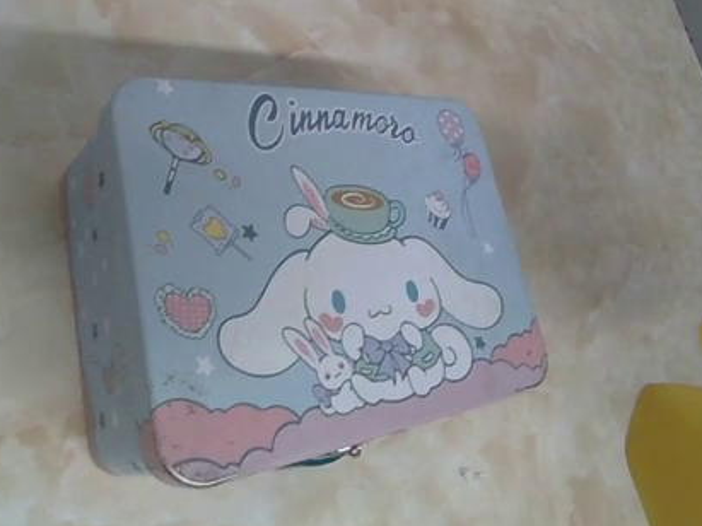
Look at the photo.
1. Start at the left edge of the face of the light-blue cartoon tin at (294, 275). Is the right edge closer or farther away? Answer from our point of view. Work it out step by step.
Normal (right, down, forward): [0.59, -0.24, -0.77]
Result: Farther away.
